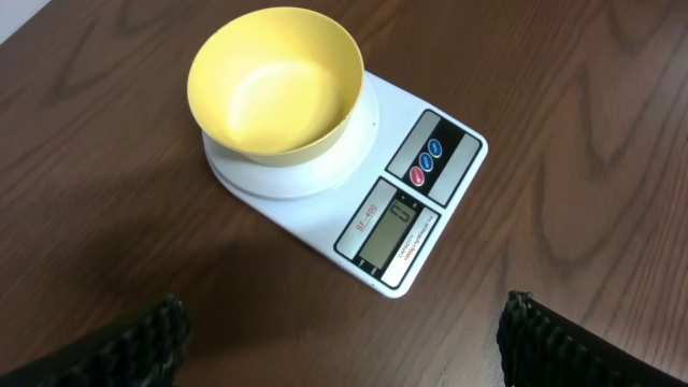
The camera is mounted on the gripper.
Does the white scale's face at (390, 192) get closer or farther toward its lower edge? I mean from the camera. closer
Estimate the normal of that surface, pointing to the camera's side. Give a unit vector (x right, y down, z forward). [0.03, -0.30, -0.95]
